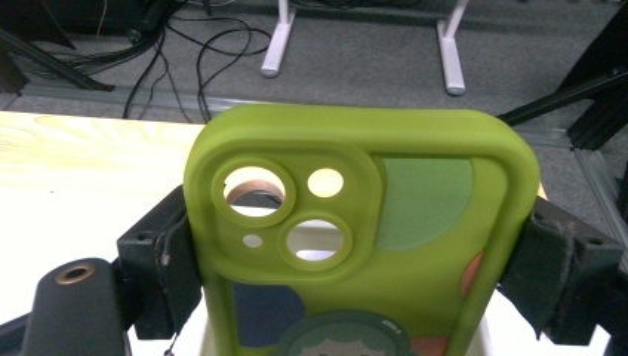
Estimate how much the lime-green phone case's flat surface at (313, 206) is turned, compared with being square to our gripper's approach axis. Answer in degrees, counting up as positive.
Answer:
-6
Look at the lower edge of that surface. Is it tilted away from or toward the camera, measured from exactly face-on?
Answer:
Away.
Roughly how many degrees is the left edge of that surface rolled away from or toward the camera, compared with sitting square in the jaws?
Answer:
0°.
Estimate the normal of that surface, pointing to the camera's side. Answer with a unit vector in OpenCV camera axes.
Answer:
[0.01, 0.41, -0.91]
